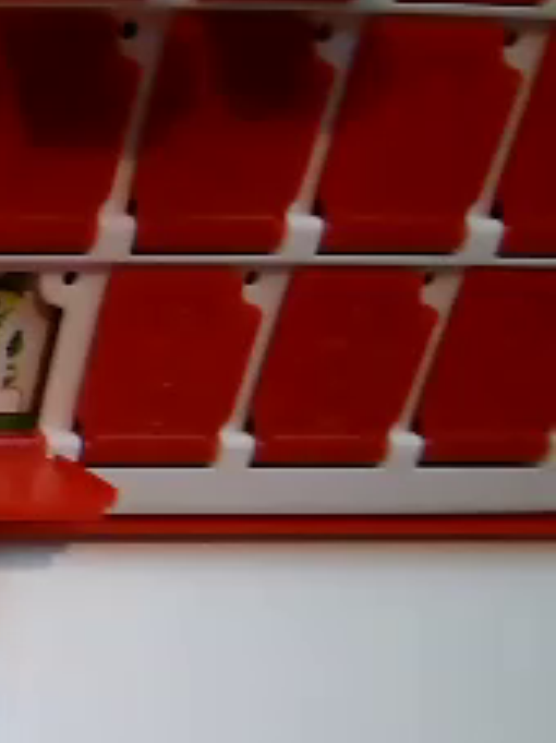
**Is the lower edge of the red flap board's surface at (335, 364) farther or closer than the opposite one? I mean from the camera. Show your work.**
Normal (right, down, forward): (0.50, 0.35, -0.79)
Result: Farther.

